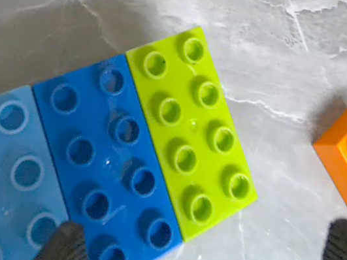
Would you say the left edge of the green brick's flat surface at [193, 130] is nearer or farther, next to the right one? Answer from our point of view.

nearer

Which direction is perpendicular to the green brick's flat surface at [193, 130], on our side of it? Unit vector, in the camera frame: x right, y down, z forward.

[0.35, -0.03, -0.94]

